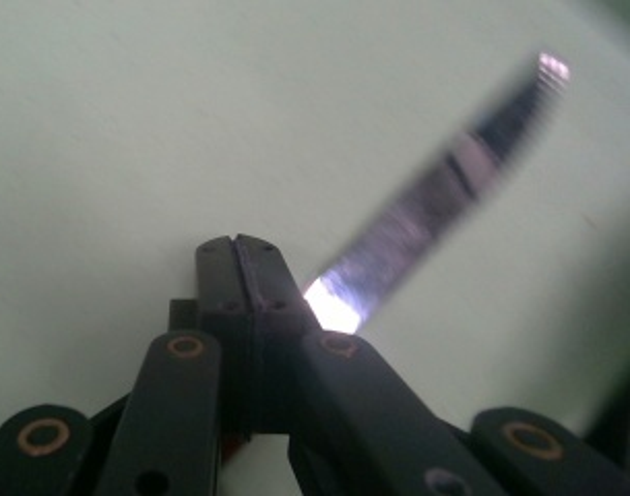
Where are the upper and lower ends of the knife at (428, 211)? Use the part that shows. (568, 63) and (320, 324)
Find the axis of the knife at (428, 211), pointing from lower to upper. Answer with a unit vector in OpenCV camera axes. (0.66, -0.71, 0.25)
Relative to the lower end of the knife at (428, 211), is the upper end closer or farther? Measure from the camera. farther
